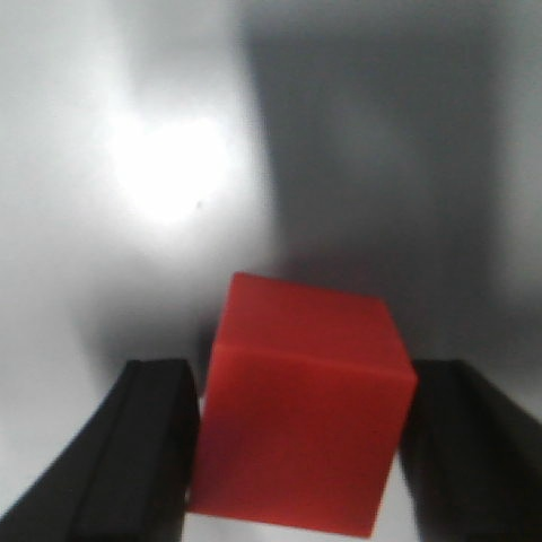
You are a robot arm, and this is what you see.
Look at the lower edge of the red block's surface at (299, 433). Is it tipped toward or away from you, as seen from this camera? Away.
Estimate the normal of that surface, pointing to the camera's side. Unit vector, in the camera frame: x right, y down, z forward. (-0.05, 0.30, -0.95)
